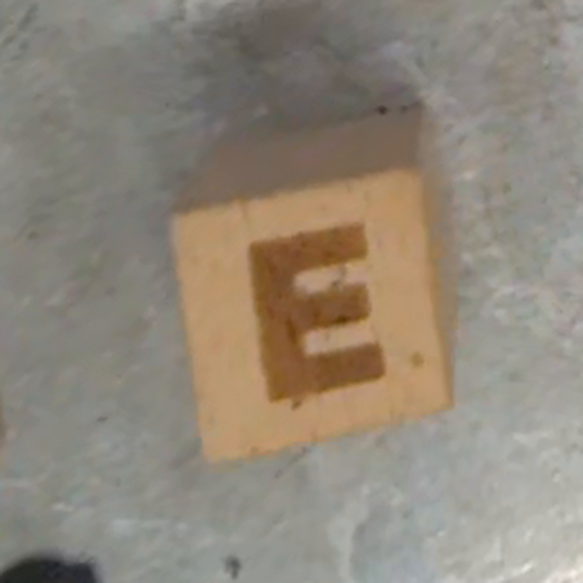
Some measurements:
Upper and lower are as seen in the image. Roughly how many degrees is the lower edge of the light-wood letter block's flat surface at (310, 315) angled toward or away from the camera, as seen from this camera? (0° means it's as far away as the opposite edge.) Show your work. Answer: Normal (right, down, forward): x=-0.11, y=0.32, z=-0.94
Result: 20 deg away.
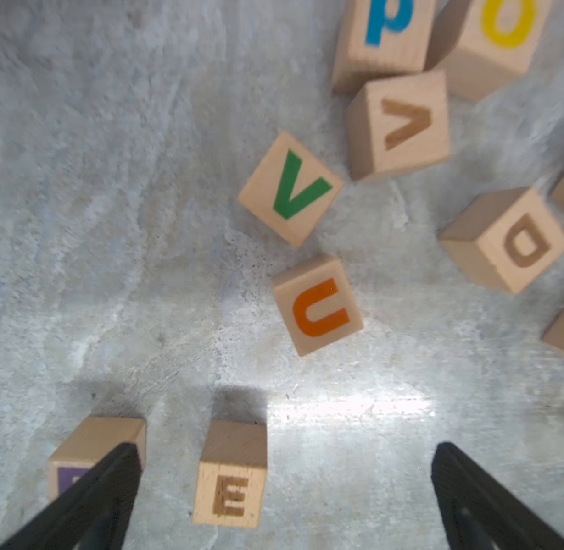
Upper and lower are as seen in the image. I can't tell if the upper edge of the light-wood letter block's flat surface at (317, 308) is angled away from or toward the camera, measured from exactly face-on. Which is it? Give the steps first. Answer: Normal (right, down, forward): x=0.04, y=0.16, z=-0.99
Result: Toward.
